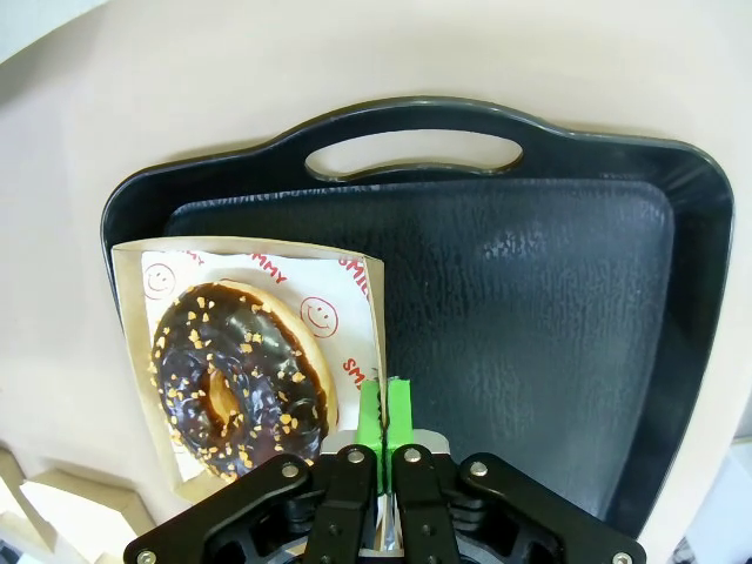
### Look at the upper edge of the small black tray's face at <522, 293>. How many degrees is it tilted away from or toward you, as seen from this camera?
21 degrees toward.

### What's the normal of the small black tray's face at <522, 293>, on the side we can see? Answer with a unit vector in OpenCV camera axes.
(-0.09, 0.32, -0.94)

